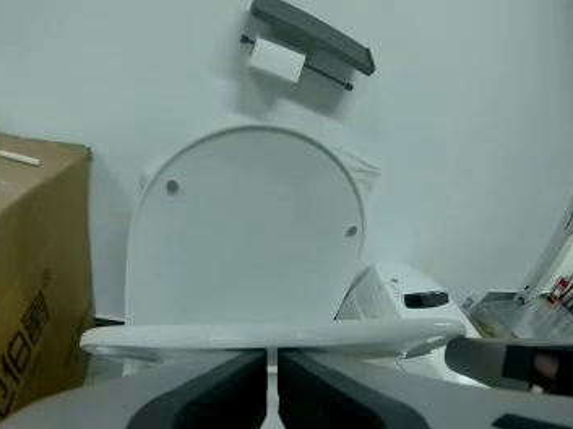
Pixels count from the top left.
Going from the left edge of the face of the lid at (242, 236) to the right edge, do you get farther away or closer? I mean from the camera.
Farther away
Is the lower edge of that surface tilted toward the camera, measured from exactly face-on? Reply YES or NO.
NO
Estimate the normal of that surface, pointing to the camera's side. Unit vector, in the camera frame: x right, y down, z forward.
(0.30, 0.33, -0.89)
